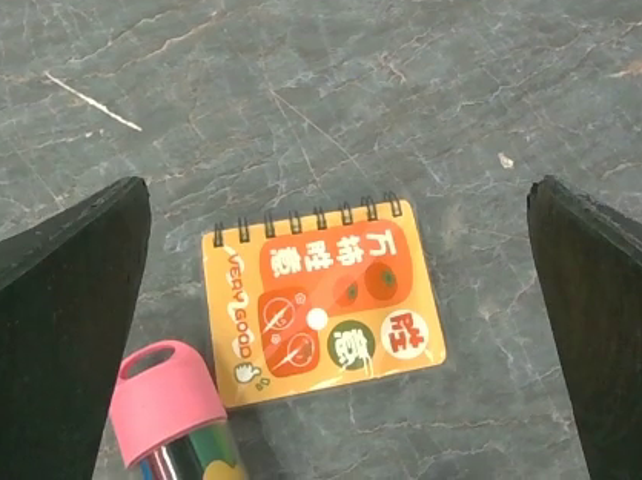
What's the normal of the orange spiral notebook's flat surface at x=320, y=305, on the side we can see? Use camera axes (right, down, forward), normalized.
(0.03, -0.23, -0.97)
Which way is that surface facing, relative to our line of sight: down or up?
Up
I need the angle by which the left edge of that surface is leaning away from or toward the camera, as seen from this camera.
2 degrees toward the camera
